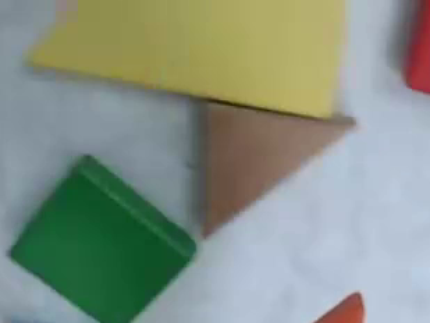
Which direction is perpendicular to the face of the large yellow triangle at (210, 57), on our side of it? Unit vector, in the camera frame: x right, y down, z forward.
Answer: [-0.16, 0.27, -0.95]
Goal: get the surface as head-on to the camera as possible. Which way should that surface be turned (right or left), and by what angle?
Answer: Turn it 10 degrees right
